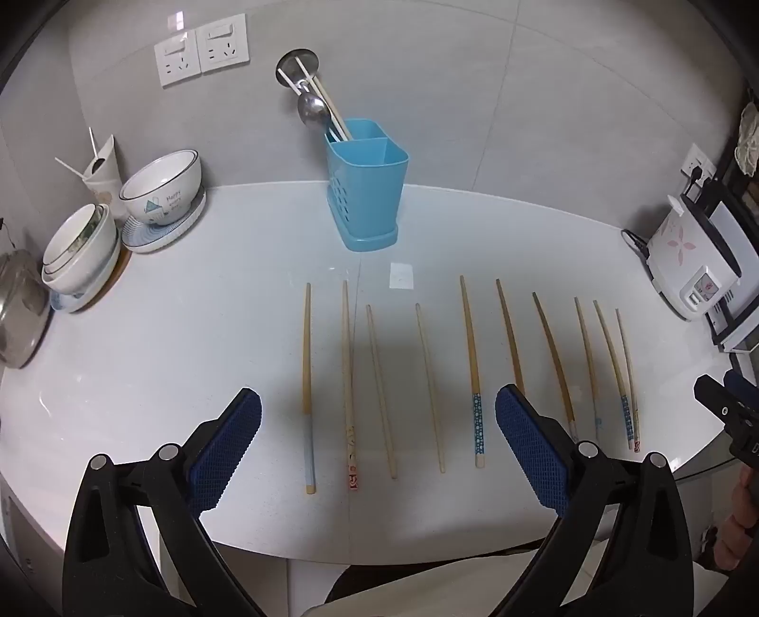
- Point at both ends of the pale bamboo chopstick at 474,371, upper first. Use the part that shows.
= 461,275 and 480,467
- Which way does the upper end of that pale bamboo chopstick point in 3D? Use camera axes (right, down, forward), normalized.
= [0.04, -0.83, 0.55]
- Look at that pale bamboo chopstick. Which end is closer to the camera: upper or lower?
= lower
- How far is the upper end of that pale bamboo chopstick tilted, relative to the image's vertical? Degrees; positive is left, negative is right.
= 6
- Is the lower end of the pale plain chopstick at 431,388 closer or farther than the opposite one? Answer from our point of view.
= closer
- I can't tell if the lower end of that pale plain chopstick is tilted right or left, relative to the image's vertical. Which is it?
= right
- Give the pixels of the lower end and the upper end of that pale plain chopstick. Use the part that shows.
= 443,473 and 417,303
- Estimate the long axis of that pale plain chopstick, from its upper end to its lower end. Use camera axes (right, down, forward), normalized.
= [0.08, 0.83, -0.55]
